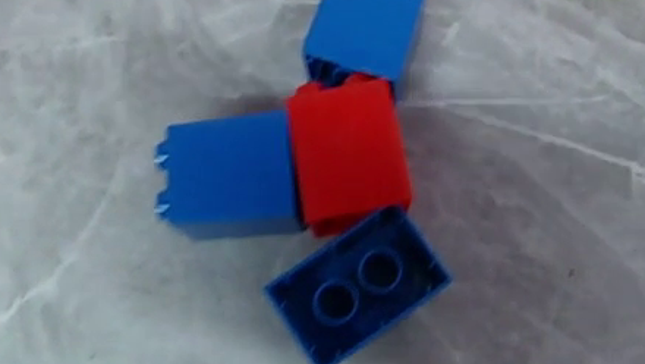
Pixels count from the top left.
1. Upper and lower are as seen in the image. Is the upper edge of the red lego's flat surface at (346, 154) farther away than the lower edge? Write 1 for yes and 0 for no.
1
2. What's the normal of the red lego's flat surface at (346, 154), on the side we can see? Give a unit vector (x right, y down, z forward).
x=-0.06, y=-0.22, z=-0.97
